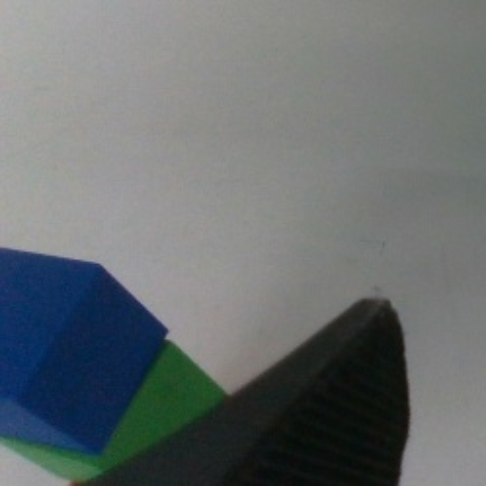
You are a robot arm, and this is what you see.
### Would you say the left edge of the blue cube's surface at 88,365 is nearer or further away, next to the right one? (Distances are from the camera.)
Nearer

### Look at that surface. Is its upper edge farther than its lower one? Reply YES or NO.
NO

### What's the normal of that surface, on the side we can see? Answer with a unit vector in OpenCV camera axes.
[0.78, 0.08, -0.61]

